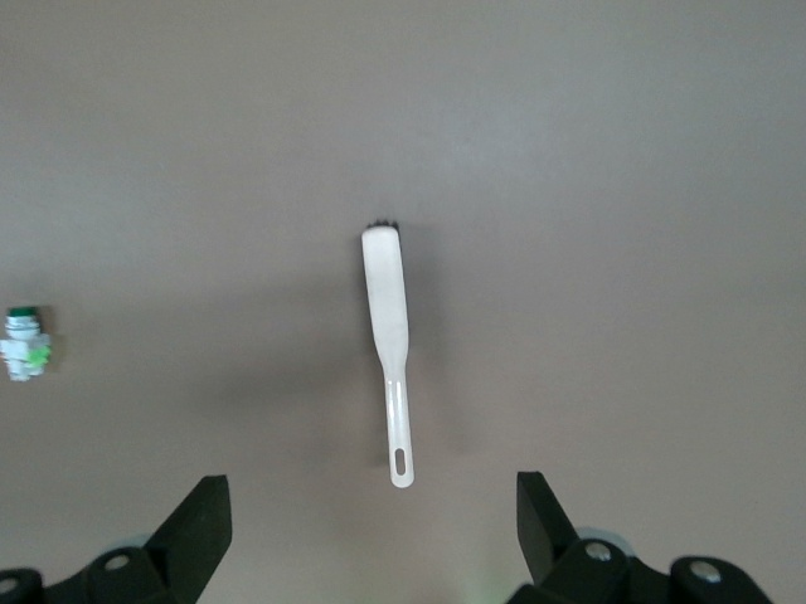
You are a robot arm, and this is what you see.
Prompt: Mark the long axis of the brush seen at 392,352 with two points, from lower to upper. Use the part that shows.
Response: 405,487 and 380,223

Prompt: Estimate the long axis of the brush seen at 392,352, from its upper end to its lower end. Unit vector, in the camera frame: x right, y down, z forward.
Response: x=0.08, y=0.97, z=0.22

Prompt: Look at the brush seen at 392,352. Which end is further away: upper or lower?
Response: The lower end

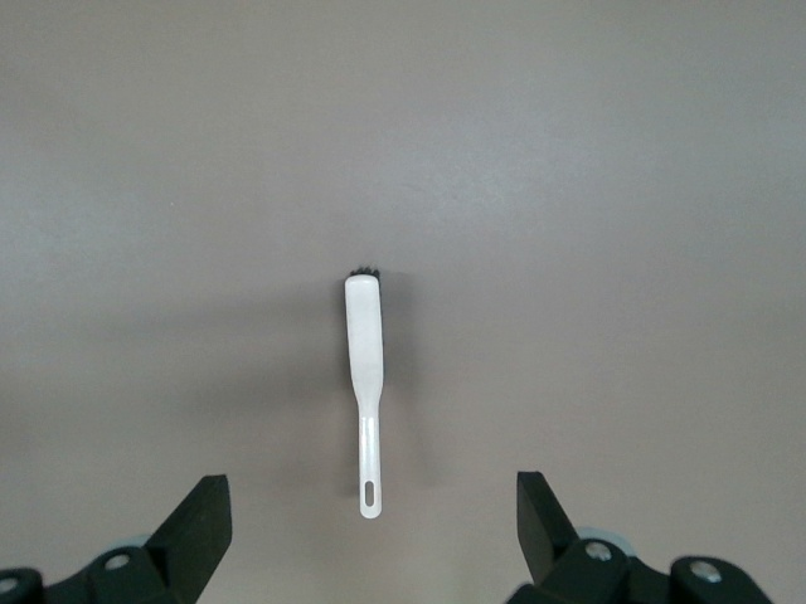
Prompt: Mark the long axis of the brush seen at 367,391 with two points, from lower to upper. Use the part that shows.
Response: 373,518 and 362,273

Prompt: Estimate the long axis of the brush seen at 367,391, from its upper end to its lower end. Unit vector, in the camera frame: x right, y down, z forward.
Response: x=0.03, y=0.99, z=0.11

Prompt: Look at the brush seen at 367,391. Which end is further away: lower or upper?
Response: The lower end

